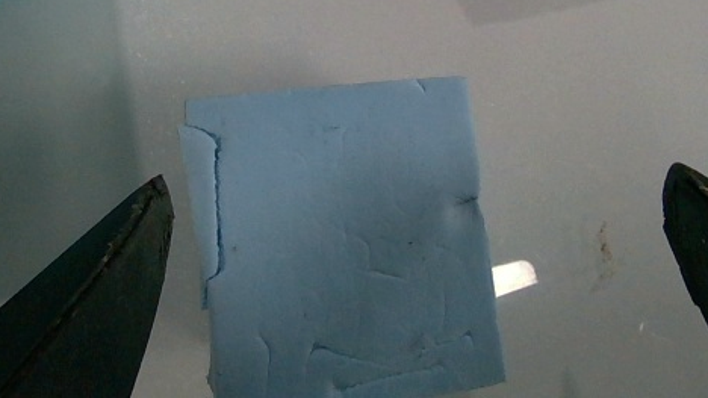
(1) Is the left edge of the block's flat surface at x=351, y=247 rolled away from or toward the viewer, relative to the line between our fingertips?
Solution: Toward
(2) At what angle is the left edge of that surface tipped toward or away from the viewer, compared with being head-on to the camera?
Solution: 12° toward
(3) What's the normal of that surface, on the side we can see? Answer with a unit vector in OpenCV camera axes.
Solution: [0.21, -0.04, -0.98]
